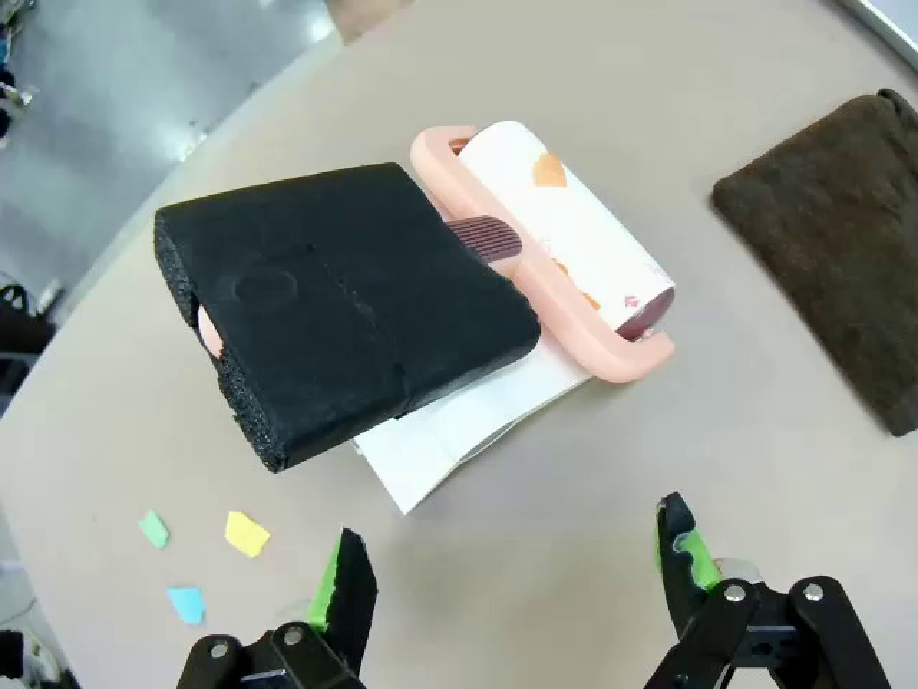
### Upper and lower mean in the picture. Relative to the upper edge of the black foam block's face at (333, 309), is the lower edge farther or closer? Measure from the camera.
closer

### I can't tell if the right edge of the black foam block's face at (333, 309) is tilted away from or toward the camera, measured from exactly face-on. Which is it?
away from the camera

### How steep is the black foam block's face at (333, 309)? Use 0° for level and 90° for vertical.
40°

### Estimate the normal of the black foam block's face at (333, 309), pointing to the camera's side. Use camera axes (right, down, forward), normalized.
[0.36, -0.54, -0.76]

